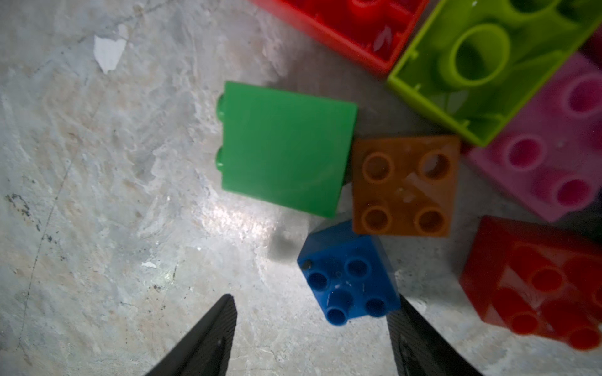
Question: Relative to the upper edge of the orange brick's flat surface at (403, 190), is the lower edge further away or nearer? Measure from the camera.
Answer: further away

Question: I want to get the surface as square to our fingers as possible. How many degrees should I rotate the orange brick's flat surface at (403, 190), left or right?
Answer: turn it 9 degrees right

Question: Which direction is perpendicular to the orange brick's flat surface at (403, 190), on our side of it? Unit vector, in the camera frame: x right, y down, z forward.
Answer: (-0.19, 0.24, -0.95)

